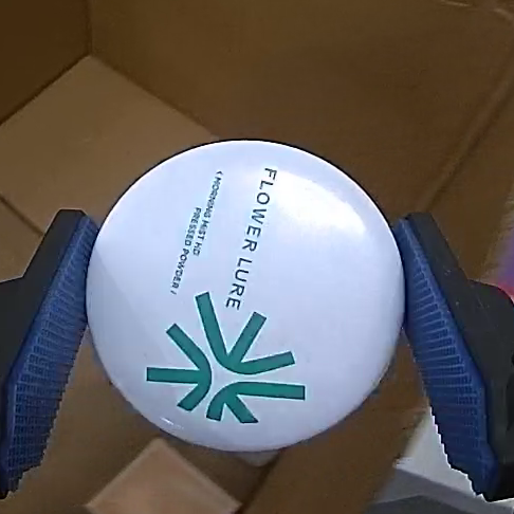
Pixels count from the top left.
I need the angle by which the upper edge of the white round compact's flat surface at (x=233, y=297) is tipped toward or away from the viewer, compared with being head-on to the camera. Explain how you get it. Normal (right, down, forward): [0.00, -0.11, -0.99]
Result: 3° away from the viewer.
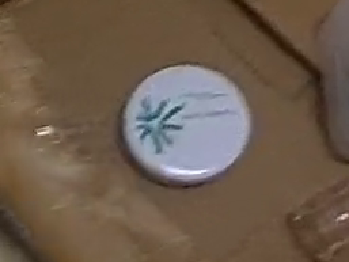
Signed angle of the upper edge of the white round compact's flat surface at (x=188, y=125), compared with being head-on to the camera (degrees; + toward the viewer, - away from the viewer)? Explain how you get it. Normal (right, down, forward): [0.11, -0.29, -0.95]
Result: -18
